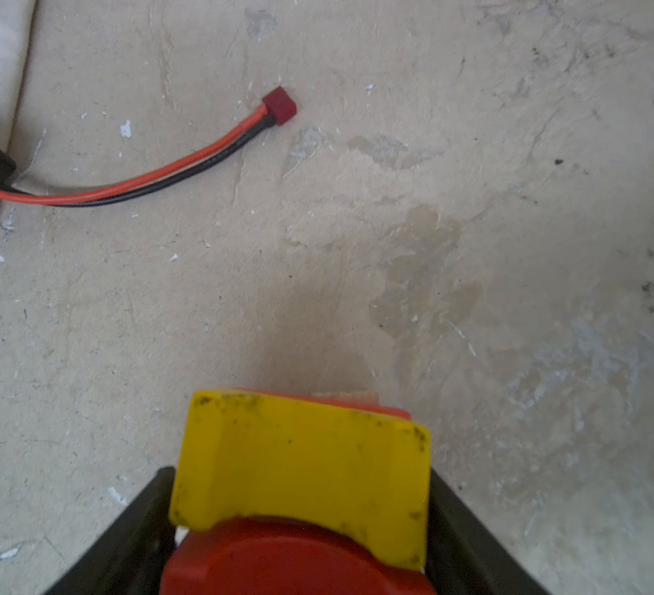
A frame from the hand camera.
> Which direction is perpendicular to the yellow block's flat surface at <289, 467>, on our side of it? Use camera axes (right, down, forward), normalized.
(0.02, -0.19, -0.98)
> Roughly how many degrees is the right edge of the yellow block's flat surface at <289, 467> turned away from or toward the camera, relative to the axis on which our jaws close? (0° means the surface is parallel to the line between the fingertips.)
5° toward.
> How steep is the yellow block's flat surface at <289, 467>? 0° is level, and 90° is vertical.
4°.
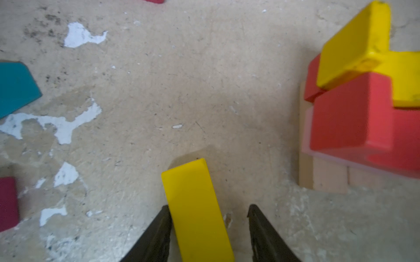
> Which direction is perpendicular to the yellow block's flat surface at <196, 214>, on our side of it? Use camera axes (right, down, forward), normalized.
(0.05, -0.19, -0.98)
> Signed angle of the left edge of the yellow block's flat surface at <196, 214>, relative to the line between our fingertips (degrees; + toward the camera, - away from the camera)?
2
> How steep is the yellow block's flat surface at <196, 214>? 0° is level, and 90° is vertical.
2°.
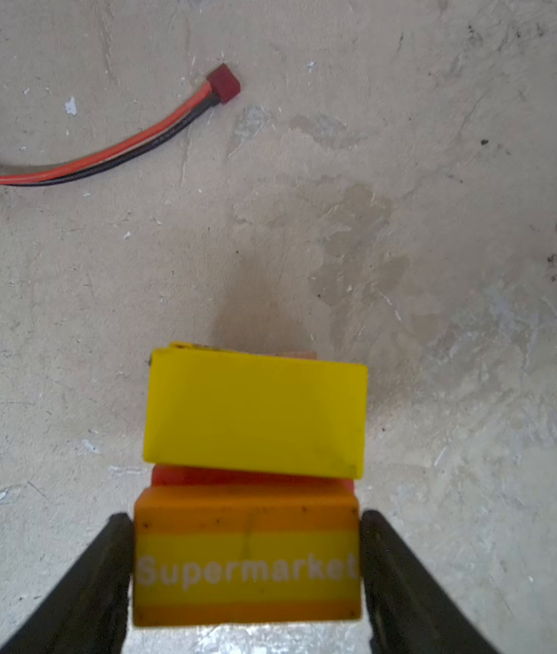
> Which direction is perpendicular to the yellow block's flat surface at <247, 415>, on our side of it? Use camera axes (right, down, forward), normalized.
(0.13, -0.08, -0.99)
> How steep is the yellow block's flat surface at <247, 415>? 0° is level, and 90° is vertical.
0°.
